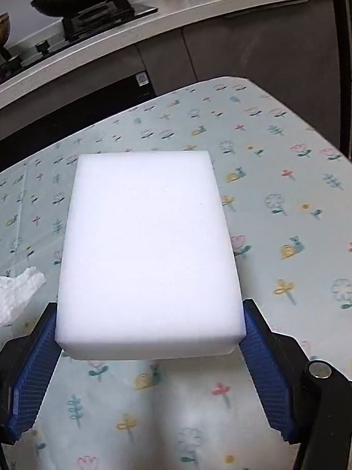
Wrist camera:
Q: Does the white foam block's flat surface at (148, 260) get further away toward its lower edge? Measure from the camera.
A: no
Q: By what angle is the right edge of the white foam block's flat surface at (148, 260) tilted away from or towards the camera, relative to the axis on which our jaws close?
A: 1 degree towards the camera
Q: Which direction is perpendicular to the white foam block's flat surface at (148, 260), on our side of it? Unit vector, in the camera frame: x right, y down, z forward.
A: [0.05, -0.58, -0.81]
